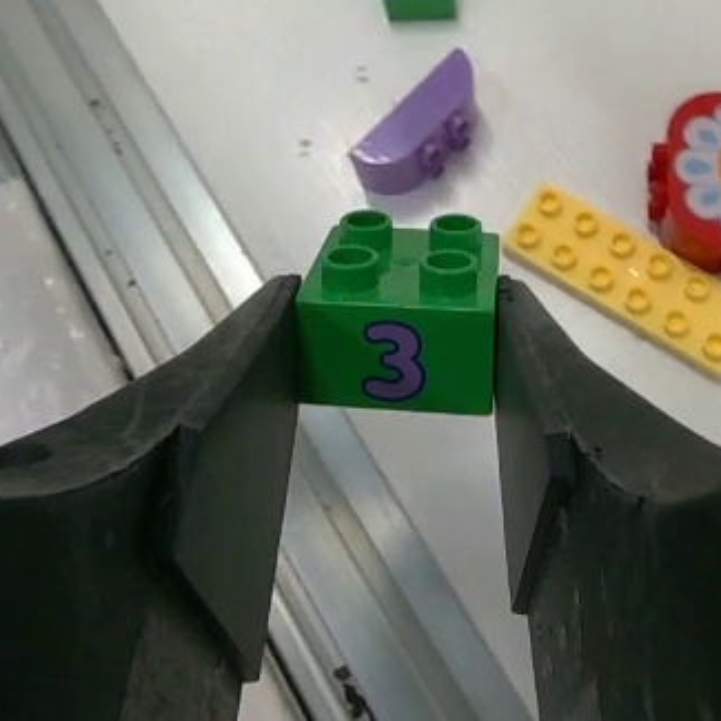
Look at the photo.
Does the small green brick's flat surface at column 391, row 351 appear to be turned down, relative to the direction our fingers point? Nope
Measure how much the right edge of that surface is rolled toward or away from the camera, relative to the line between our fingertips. Toward the camera by 5 degrees
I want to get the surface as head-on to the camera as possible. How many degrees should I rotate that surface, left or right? Turn it right by 9 degrees
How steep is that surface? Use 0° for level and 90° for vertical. 47 degrees
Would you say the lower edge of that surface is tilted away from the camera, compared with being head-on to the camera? Yep
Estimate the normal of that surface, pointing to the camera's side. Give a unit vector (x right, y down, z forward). [-0.16, 0.58, -0.80]
